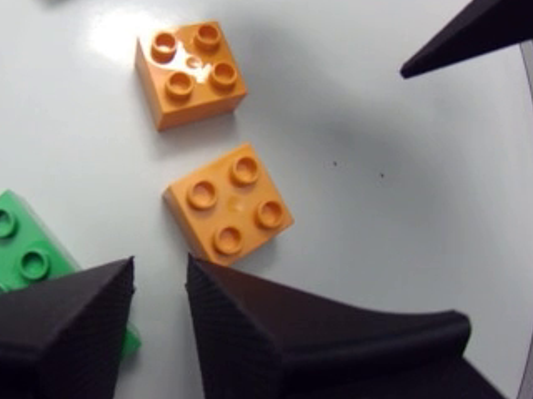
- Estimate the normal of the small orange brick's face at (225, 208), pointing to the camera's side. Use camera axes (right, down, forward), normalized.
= [0.35, -0.16, -0.92]
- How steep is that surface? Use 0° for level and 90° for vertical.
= 2°
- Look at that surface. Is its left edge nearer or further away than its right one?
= nearer
